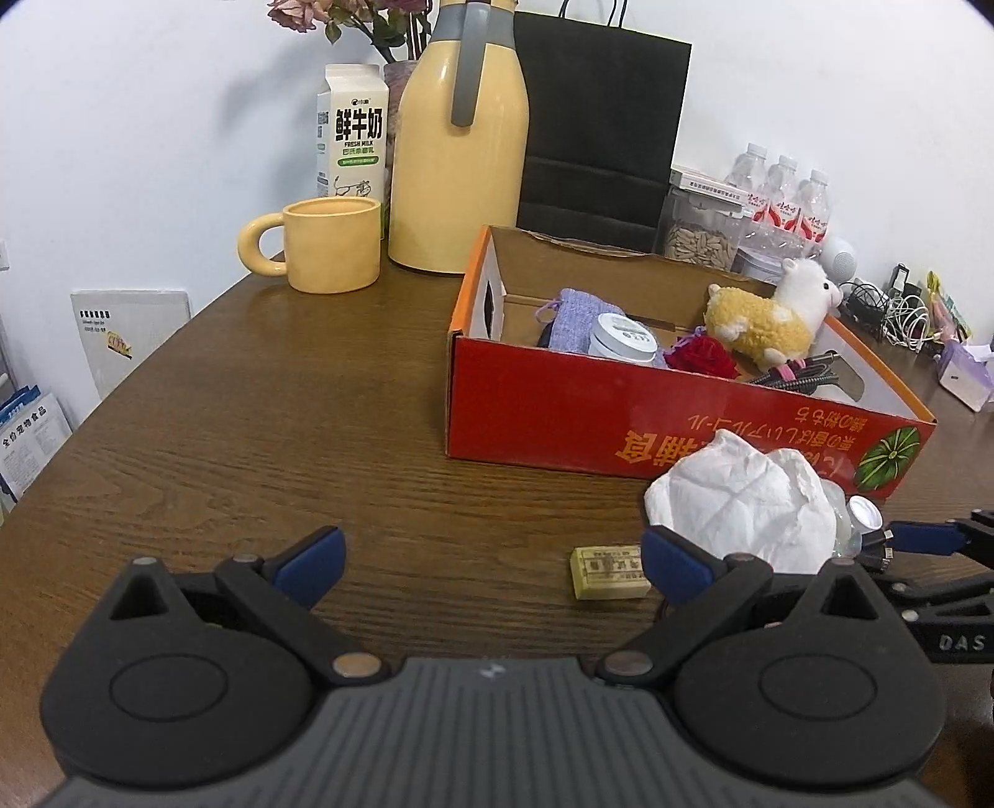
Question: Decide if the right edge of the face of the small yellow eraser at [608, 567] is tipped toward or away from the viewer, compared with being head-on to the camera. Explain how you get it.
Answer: Normal (right, down, forward): x=0.07, y=-0.79, z=-0.61
Result: away

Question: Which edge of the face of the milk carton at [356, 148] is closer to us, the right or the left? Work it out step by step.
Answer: Normal (right, down, forward): x=0.49, y=0.52, z=-0.70
Result: left

